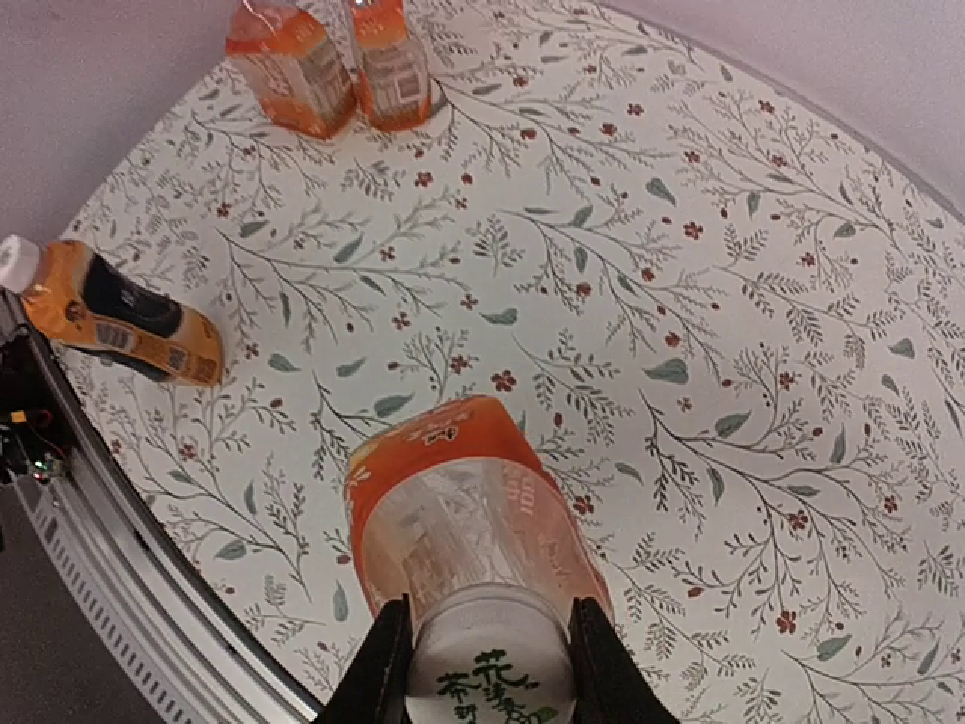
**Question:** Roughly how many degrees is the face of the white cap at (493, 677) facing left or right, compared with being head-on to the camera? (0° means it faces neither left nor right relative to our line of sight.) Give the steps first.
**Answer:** Normal (right, down, forward): (-0.02, 0.00, -1.00)
Result: 0°

